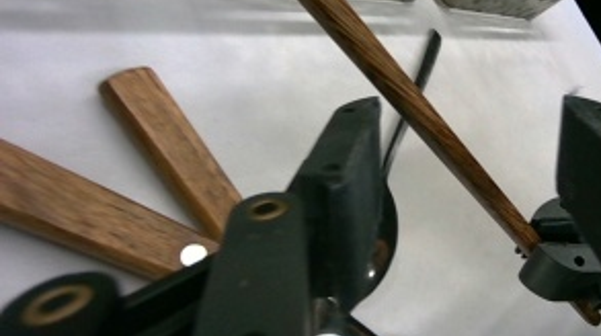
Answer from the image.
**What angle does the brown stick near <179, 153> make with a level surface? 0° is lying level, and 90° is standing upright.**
0°

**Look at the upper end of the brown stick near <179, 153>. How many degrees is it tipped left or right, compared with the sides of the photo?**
36° left

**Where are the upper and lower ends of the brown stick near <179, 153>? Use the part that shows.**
<120, 72> and <234, 229>

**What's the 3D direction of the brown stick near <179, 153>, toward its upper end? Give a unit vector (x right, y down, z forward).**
x=-0.58, y=-0.82, z=0.02

